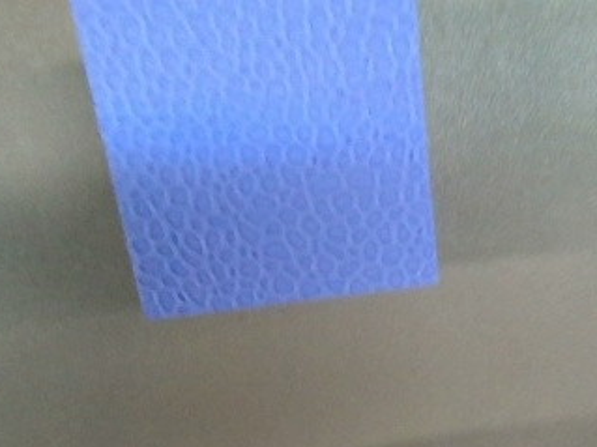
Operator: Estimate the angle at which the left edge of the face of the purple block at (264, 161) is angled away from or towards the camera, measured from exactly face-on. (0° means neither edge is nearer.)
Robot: 7° away
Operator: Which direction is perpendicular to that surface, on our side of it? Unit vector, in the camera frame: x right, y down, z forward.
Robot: x=-0.08, y=0.14, z=-0.99
